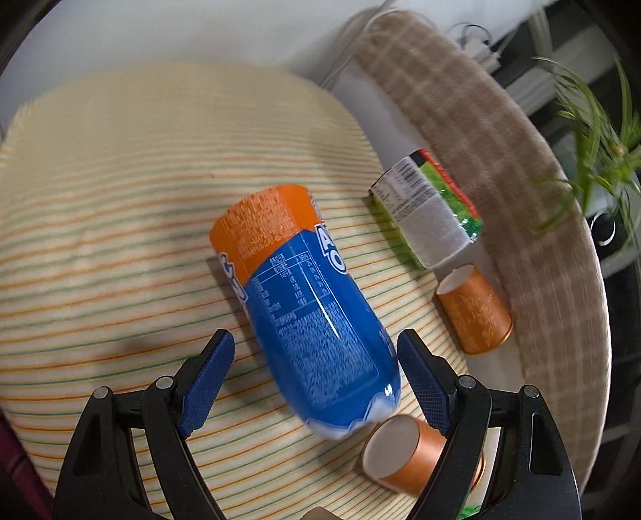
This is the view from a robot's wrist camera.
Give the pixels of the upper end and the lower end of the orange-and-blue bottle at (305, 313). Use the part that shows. (247, 196) and (369, 427)
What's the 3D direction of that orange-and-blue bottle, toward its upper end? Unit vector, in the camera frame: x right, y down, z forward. (-0.47, -0.86, 0.19)
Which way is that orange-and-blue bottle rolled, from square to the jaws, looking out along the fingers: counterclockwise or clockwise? counterclockwise
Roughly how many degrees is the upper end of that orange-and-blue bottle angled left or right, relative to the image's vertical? left by 28 deg
